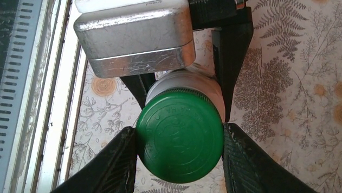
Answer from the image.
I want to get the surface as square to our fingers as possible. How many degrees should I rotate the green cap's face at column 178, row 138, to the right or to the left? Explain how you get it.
Normal (right, down, forward): x=-0.11, y=0.22, z=-0.97
Fingers: x=0.02, y=-0.58, z=0.81
Result: turn it right by 5°
